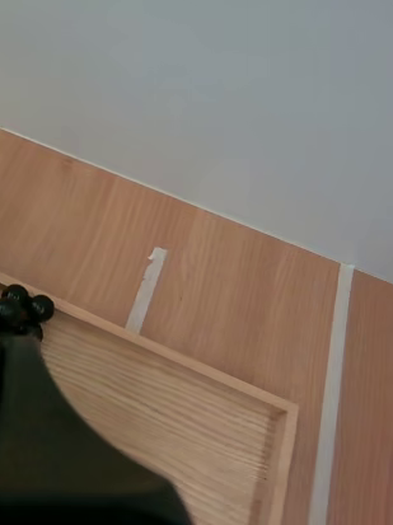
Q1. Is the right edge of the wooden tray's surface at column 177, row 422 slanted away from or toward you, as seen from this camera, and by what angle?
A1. Away from me by 17 deg

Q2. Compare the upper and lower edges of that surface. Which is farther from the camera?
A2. The upper edge

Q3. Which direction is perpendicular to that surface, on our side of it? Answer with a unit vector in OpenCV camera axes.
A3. x=0.31, y=-0.42, z=-0.85

